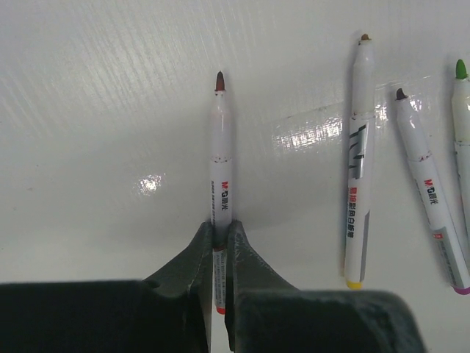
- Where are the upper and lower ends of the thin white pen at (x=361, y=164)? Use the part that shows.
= (x=366, y=33) and (x=354, y=289)
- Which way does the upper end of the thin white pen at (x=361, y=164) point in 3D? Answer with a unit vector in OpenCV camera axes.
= [-0.15, -0.89, -0.42]
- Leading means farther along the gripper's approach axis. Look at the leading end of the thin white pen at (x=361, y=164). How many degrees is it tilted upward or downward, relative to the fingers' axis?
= Upward by 68 degrees
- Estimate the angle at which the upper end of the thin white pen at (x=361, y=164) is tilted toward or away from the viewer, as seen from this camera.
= Toward the viewer by 29 degrees
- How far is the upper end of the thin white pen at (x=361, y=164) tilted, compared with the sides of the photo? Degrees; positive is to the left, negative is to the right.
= -3
